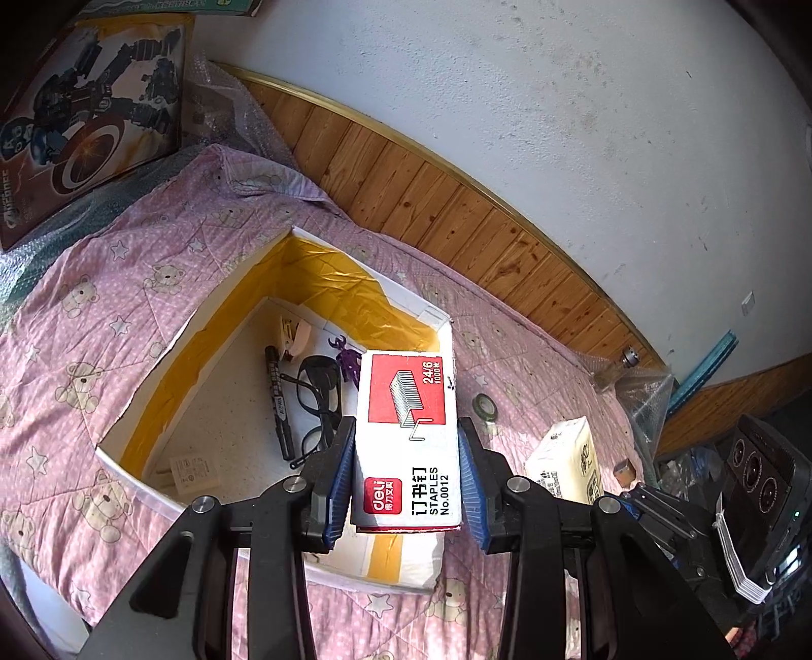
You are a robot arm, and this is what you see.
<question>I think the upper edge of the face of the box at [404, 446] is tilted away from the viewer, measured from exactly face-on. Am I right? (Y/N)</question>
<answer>Y</answer>
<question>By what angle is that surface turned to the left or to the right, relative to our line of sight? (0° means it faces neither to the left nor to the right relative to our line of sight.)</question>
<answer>2° right</answer>
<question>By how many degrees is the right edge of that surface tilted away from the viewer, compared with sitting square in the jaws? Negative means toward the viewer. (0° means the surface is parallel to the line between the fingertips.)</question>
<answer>1</answer>
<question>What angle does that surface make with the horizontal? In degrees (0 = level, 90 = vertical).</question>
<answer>31°</answer>
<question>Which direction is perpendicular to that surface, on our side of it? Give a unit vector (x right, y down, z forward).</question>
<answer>x=0.04, y=-0.57, z=-0.82</answer>
